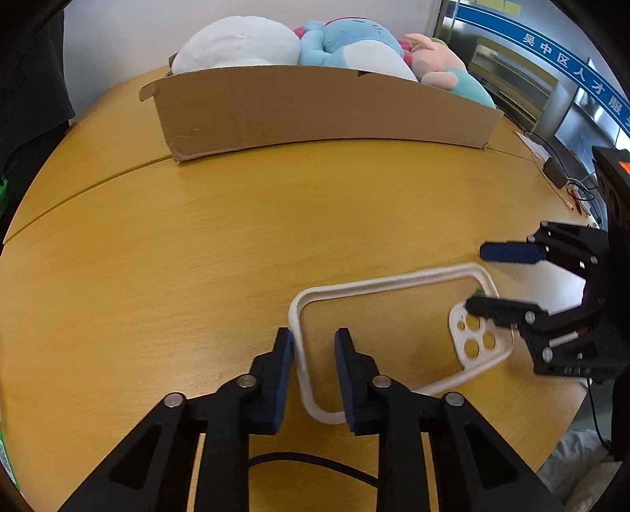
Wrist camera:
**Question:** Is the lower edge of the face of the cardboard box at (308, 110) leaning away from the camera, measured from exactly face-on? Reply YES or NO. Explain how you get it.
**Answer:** Normal (right, down, forward): x=0.29, y=0.86, z=-0.42
Result: YES

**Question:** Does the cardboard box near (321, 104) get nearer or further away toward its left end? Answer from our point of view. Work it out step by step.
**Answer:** Ends: left (143, 132); right (498, 138)
Axis, right to left (right, down, forward): x=-0.94, y=0.19, z=-0.27
Result: nearer

